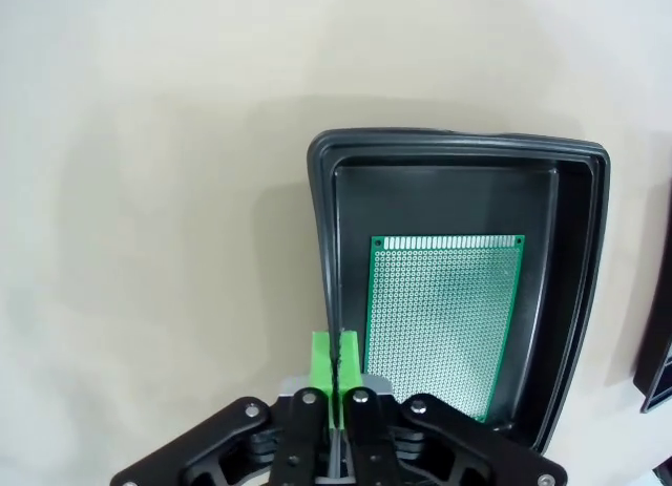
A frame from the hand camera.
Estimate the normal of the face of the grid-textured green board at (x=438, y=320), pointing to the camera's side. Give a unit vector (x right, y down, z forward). x=0.12, y=0.26, z=-0.96
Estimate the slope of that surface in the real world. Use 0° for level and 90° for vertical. 1 degree
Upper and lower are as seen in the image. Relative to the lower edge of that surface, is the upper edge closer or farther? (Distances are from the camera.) closer
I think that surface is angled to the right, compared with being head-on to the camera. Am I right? yes
